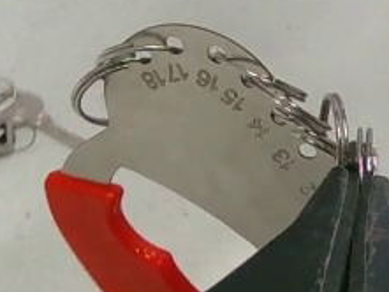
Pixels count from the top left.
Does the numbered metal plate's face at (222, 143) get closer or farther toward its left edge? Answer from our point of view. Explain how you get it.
Normal (right, down, forward): [-0.47, 0.36, -0.81]
Result: Farther
